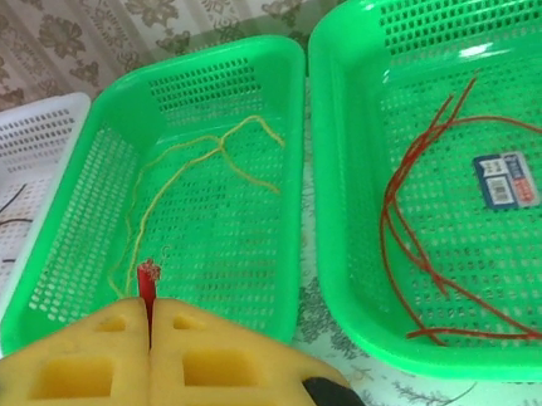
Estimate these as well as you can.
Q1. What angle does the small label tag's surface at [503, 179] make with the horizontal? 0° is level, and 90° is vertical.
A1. 1 degree

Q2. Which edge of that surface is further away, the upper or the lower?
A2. Upper

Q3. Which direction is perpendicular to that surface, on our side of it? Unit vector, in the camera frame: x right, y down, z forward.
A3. x=-0.30, y=-0.56, z=-0.77

